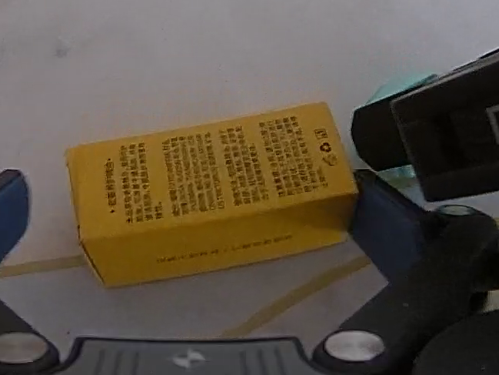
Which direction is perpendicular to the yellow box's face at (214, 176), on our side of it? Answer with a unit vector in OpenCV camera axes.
x=0.00, y=-0.51, z=-0.86

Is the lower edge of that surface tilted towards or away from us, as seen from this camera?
towards us

